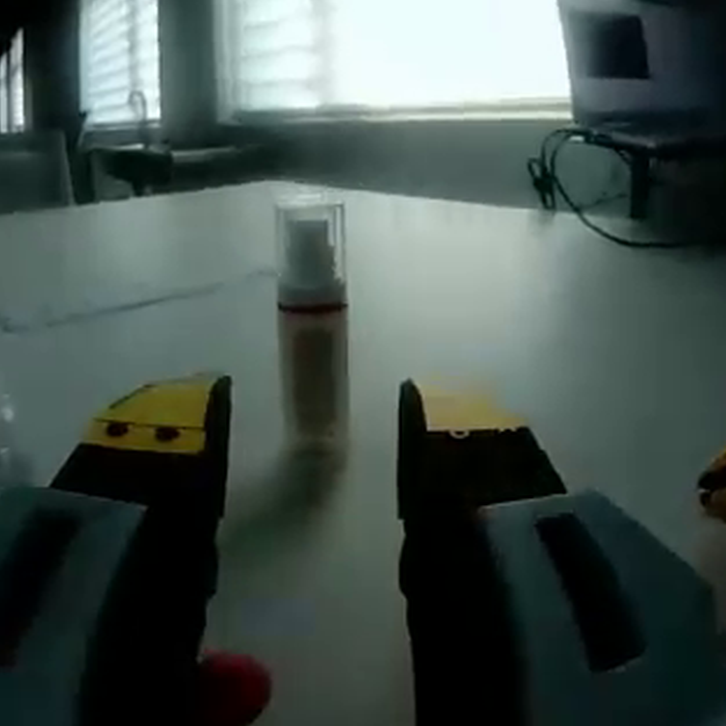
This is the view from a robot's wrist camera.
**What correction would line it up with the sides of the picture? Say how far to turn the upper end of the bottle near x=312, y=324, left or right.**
Turn it 1° right.

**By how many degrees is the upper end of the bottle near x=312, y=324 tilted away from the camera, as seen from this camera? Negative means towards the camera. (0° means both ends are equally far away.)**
-22

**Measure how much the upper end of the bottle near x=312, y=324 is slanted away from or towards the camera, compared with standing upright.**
3° away from the camera.

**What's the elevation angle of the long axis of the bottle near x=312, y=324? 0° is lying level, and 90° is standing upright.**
87°.

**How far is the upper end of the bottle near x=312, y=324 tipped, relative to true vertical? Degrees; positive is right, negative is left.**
1

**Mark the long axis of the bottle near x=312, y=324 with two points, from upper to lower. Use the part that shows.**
x=308, y=196 and x=314, y=452

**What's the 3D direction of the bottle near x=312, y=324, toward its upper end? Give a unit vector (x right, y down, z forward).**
x=0.00, y=-0.91, z=-0.42

